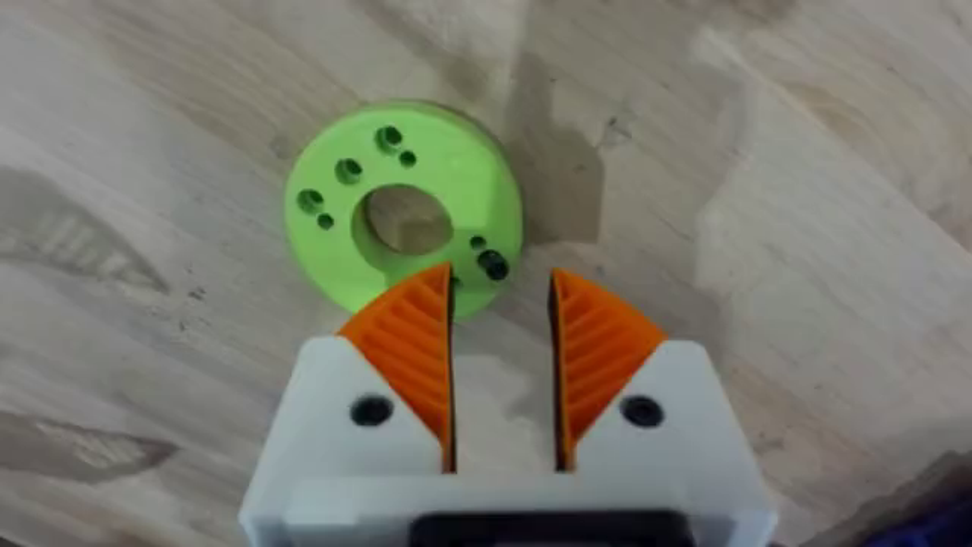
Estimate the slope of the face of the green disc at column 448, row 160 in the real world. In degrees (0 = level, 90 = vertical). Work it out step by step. Normal (right, down, forward): (-0.03, 0.47, -0.88)
Up: (-0.05, 0.48, -0.87)
Result: 1°.
